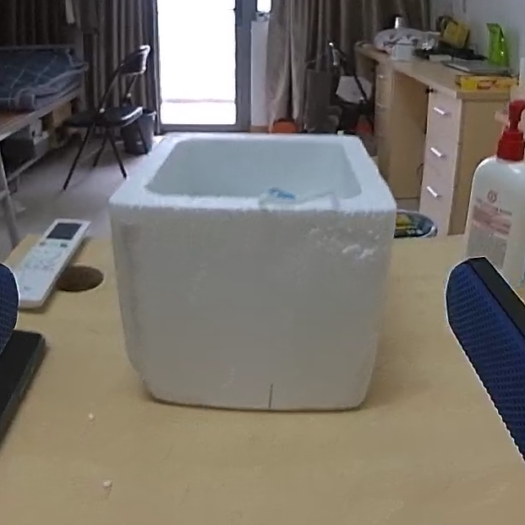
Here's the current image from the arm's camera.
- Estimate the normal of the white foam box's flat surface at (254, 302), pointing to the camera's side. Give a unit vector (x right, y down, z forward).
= x=-0.03, y=0.48, z=-0.88
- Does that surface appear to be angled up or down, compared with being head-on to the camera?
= down
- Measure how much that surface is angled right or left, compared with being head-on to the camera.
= 3° left
